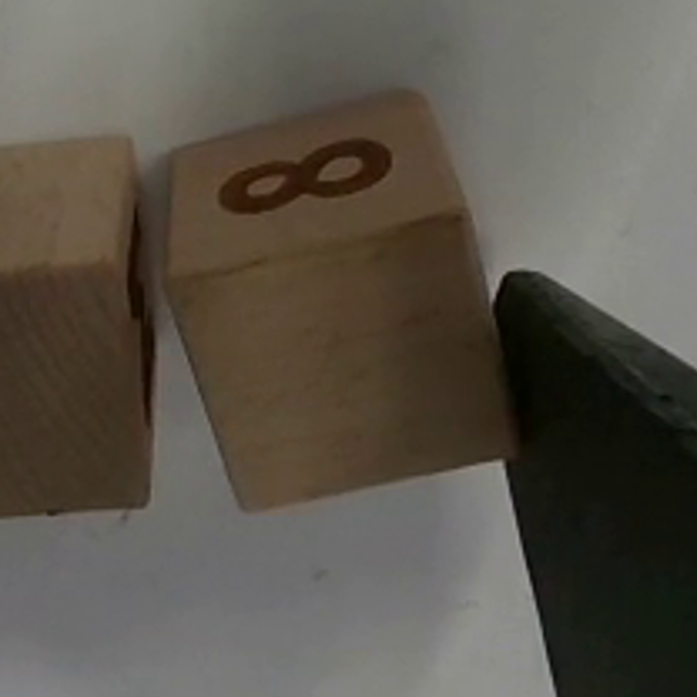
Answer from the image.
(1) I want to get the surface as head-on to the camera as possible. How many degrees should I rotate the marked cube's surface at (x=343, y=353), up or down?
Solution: Turn it 32° up
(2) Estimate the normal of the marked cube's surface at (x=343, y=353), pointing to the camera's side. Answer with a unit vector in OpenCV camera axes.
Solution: (0.09, 0.52, -0.85)
